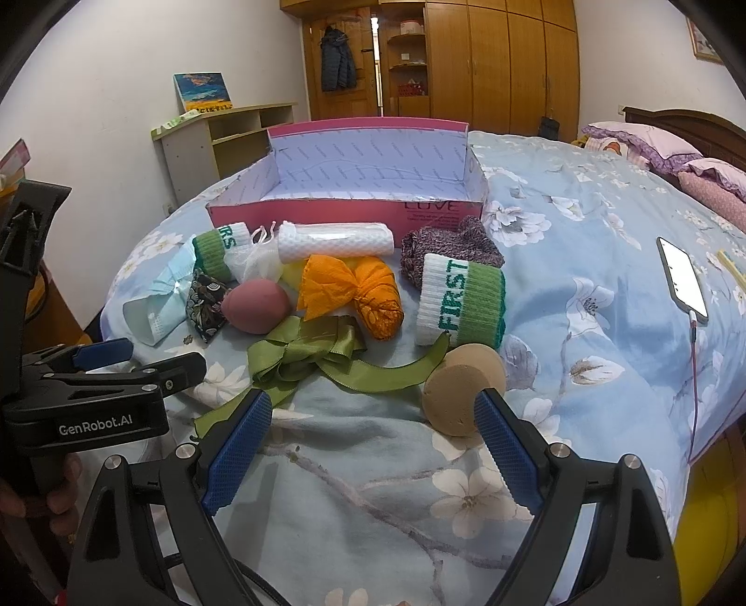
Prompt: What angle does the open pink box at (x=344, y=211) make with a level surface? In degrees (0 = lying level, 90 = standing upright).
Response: 2 degrees

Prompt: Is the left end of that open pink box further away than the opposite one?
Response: yes

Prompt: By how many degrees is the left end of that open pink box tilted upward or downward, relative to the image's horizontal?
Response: up by 2 degrees

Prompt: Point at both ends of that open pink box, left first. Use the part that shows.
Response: (x=208, y=216) and (x=480, y=223)

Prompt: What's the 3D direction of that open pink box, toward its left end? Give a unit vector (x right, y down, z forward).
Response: x=-0.98, y=-0.11, z=0.17

